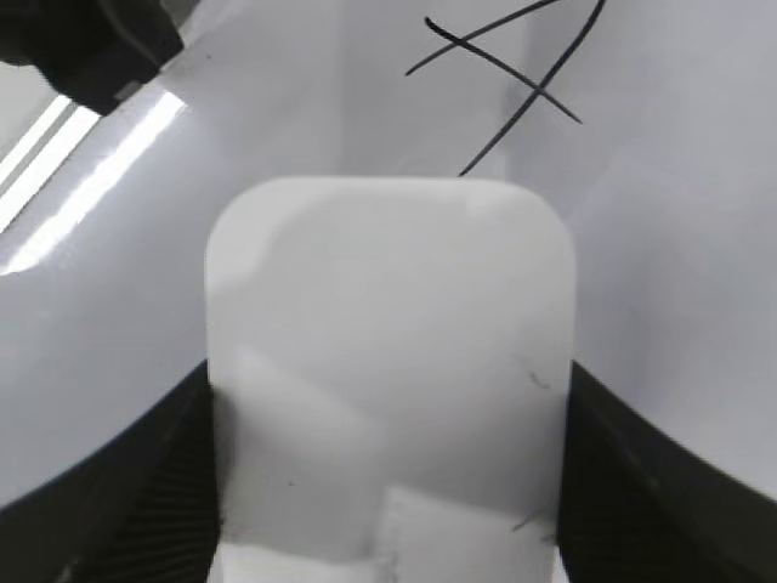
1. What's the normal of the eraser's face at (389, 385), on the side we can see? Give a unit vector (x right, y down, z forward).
x=-0.05, y=0.11, z=-0.99
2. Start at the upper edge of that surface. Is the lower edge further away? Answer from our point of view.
yes
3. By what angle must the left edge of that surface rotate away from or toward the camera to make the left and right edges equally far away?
turn it 3° toward the camera
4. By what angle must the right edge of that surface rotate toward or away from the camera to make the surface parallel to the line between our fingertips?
turn it 4° away from the camera
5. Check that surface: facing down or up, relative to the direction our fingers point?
up
